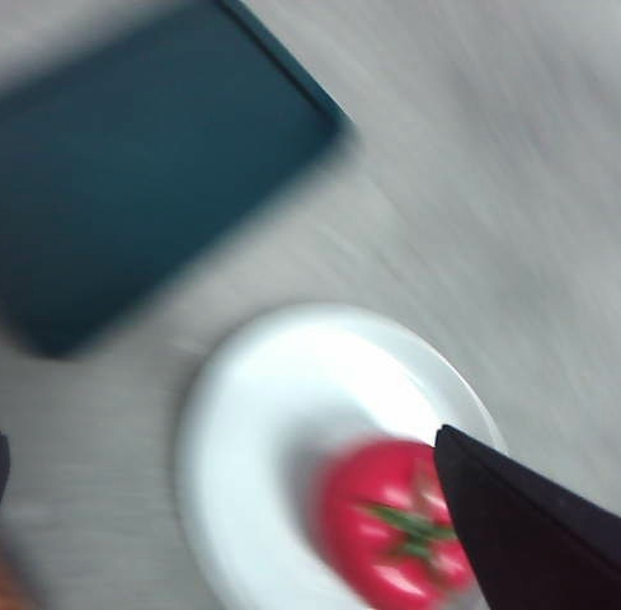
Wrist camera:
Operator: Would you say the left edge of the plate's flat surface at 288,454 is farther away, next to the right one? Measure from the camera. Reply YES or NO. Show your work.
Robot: Normal (right, down, forward): x=0.35, y=-0.31, z=-0.88
Result: NO
